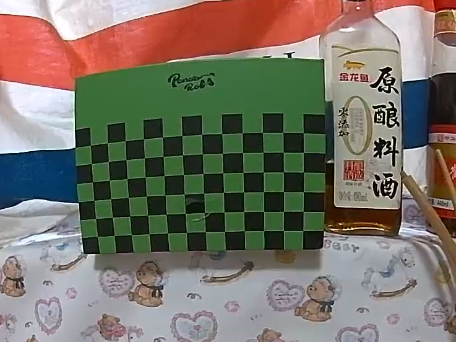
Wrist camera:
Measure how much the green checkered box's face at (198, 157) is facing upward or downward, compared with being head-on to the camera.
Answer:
0 degrees
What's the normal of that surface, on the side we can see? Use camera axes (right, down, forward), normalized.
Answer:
x=-0.07, y=0.03, z=-1.00
